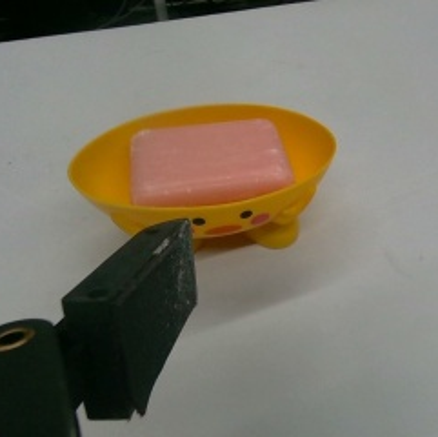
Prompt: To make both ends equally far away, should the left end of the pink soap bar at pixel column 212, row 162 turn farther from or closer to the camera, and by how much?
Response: 0 degrees

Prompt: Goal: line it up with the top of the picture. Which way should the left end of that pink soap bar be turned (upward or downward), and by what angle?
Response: turn it up by 5 degrees

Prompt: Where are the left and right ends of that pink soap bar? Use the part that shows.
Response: column 126, row 170 and column 291, row 155

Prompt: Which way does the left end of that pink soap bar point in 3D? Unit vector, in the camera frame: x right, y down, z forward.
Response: [-0.99, 0.12, 0.00]

